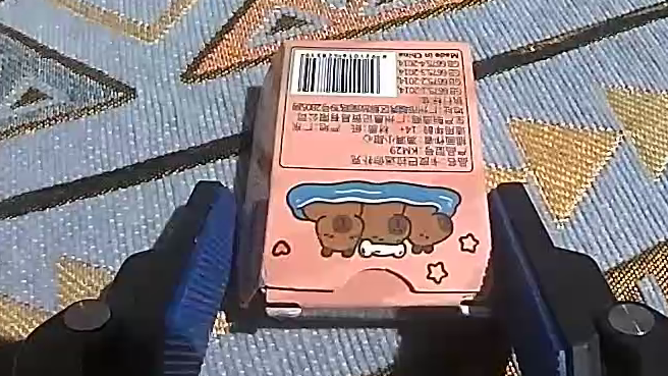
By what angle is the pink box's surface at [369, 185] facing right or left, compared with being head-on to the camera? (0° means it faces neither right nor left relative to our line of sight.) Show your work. Normal (right, down, forward): x=0.01, y=-0.41, z=-0.91
Result: right by 3 deg
